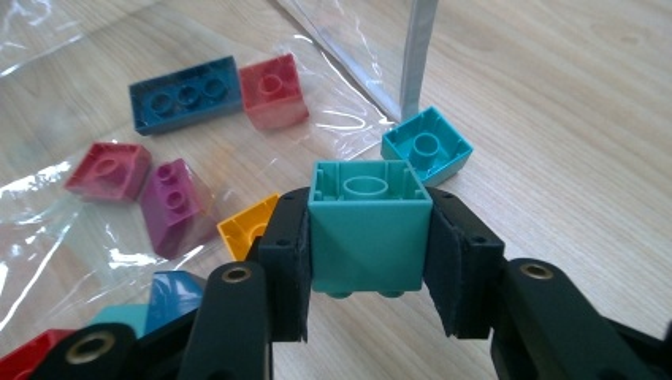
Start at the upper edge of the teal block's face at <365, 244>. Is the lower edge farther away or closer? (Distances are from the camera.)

Farther away

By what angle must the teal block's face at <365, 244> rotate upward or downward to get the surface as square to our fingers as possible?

Turn it 2 degrees upward

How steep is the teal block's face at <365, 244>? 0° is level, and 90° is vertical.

44 degrees

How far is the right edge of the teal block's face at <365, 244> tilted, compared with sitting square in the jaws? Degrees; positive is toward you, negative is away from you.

0

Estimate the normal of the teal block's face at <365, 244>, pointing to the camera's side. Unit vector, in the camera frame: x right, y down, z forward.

[0.01, 0.34, -0.94]

